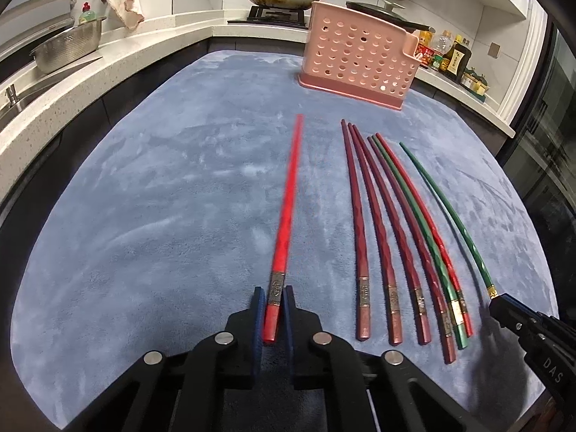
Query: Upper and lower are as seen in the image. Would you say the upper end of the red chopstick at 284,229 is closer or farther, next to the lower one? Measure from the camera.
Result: Farther.
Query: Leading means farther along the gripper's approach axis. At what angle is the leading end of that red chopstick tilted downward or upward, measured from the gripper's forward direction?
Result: 39° up.
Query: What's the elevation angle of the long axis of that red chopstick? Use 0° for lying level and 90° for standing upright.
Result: 1°.
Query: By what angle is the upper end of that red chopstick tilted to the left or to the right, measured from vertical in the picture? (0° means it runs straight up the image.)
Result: 8° right.
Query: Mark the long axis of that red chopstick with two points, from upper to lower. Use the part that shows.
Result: 300,114 and 267,343
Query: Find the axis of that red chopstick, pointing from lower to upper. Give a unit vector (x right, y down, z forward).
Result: [0.10, -0.76, 0.64]
